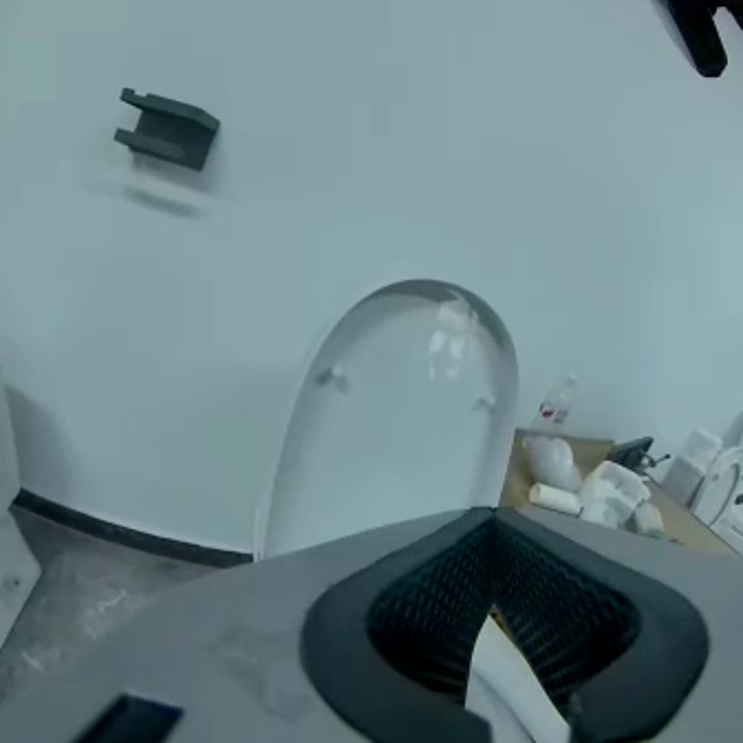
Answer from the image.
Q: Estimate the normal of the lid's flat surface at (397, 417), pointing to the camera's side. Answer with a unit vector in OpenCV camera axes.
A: [0.20, 0.23, -0.95]
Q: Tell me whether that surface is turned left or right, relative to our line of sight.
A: Right
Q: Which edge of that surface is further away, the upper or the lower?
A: Lower
